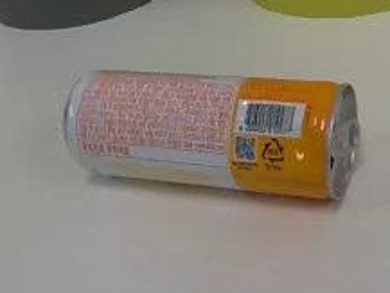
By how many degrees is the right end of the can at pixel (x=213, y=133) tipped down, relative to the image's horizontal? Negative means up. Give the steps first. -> Ends: right (x=358, y=145); left (x=64, y=121)
Result: 5
